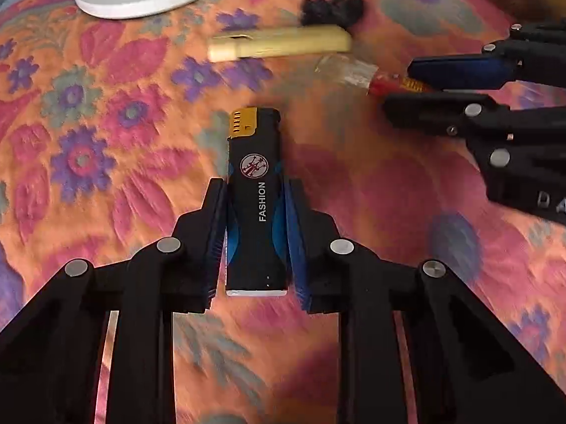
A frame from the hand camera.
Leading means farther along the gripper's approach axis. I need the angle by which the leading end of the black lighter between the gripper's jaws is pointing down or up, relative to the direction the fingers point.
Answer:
39 degrees up
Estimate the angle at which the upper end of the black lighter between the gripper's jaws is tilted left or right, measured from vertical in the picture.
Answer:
3 degrees left
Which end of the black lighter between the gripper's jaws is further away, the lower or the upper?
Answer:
upper
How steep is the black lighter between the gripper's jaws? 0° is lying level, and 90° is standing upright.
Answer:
1 degree
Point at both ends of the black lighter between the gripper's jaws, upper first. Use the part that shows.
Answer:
(250, 106) and (261, 296)
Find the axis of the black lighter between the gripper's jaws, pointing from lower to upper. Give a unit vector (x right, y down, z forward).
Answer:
[-0.09, -0.96, 0.28]
